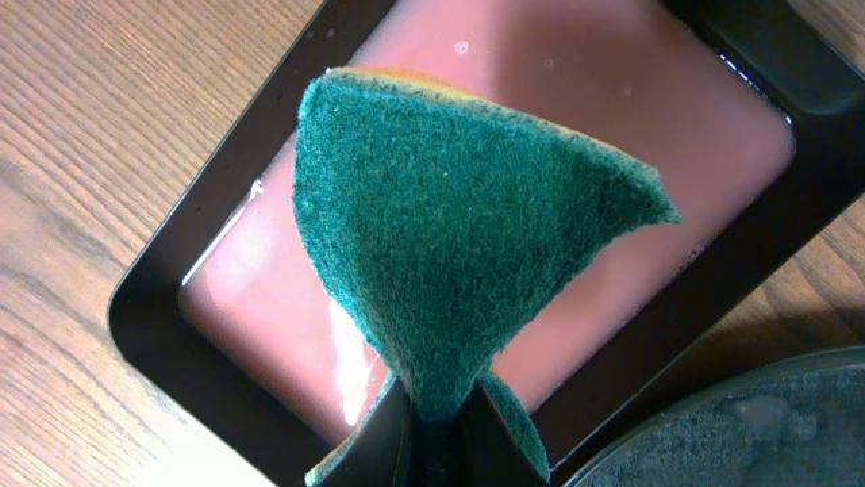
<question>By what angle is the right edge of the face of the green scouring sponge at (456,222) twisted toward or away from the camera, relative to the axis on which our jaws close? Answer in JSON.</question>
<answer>{"direction": "toward", "degrees": 3}</answer>
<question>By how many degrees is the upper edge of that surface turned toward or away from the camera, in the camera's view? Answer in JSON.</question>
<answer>{"direction": "toward", "degrees": 4}</answer>
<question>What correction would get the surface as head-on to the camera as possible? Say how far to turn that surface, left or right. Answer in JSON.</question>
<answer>{"turn": "right", "degrees": 1}</answer>
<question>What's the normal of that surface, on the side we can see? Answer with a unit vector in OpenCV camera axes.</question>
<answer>x=-0.07, y=0.11, z=-0.99</answer>
